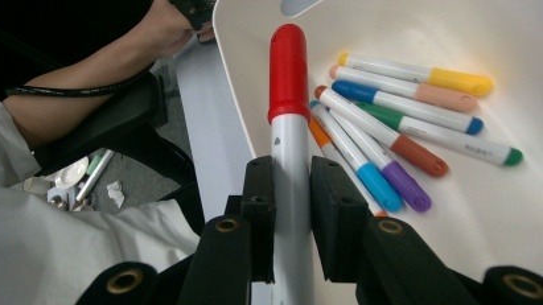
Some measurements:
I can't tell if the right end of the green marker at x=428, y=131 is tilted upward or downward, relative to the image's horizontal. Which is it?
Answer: downward
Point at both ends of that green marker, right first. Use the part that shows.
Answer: x=519, y=163 and x=356, y=106
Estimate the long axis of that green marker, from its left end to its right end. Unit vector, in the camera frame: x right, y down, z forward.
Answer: [0.85, 0.39, -0.36]
